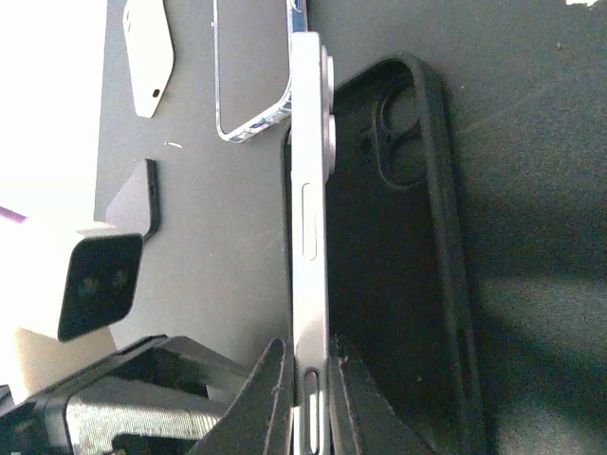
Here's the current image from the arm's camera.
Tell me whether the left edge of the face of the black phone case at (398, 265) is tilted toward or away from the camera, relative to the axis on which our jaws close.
away from the camera

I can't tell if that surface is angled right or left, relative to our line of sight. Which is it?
left

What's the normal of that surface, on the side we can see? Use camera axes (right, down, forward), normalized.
(-0.77, -0.01, -0.64)

